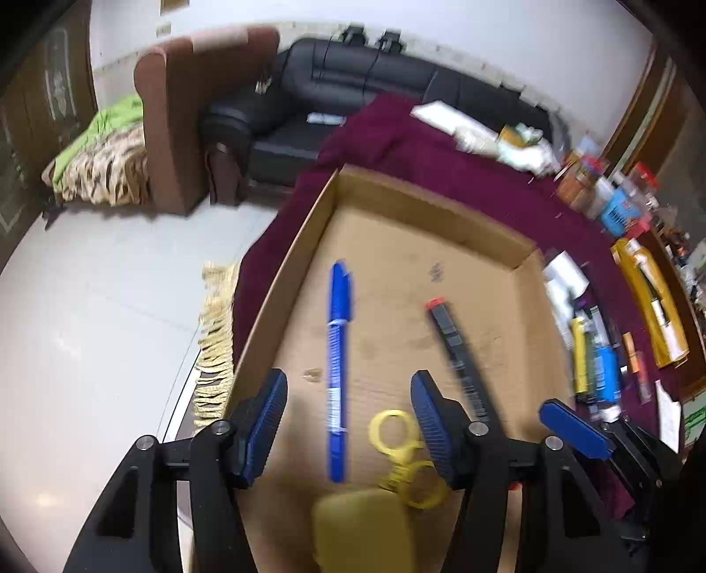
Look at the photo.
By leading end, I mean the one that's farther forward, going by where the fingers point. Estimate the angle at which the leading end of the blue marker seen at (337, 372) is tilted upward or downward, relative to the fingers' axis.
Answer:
44 deg upward
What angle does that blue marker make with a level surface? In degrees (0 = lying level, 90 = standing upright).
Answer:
2 deg
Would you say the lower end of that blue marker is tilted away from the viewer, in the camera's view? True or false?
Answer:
false
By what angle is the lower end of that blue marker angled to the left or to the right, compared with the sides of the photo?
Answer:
1 deg to the left
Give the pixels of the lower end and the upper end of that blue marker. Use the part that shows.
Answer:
(335, 482) and (341, 262)
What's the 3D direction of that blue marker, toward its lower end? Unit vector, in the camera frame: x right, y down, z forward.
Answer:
x=0.00, y=0.82, z=-0.57
